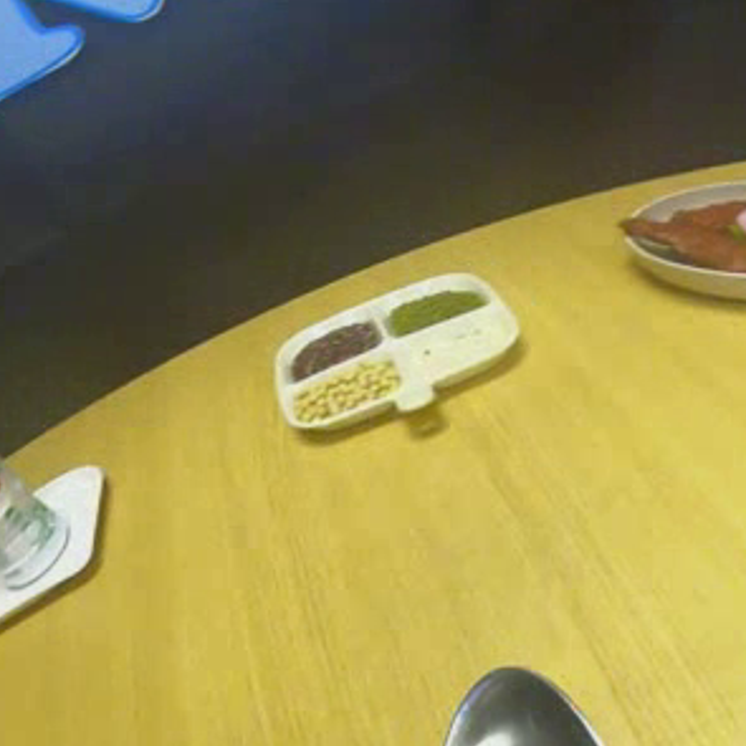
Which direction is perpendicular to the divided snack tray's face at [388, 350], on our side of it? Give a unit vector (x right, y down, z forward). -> [-0.39, -0.81, -0.44]
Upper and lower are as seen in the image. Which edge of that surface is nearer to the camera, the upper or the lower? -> lower
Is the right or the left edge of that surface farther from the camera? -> left
